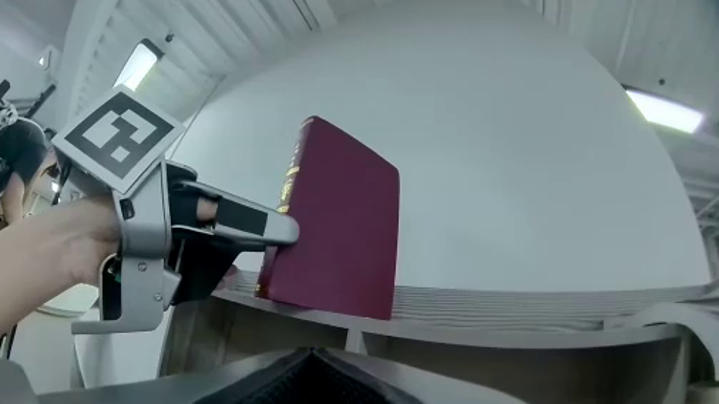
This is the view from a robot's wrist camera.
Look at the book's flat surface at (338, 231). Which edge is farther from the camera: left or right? right
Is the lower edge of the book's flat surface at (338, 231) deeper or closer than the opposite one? closer
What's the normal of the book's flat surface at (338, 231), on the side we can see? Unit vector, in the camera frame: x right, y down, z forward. (0.64, -0.31, -0.70)
